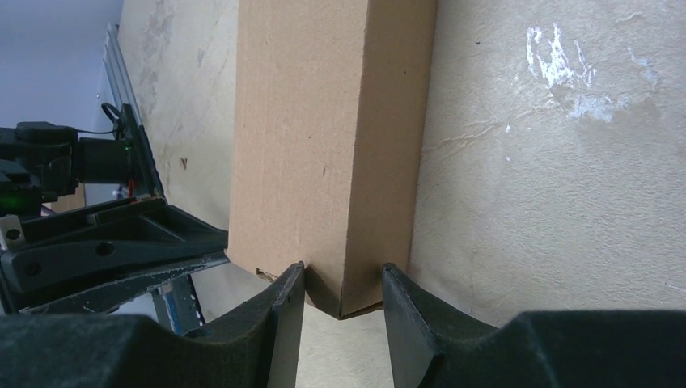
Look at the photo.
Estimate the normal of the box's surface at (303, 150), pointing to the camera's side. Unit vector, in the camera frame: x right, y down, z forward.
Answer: (-0.71, 0.01, -0.71)
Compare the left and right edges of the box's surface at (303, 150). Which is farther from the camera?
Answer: Left
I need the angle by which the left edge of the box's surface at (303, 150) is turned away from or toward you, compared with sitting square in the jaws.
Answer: Away by 44 deg
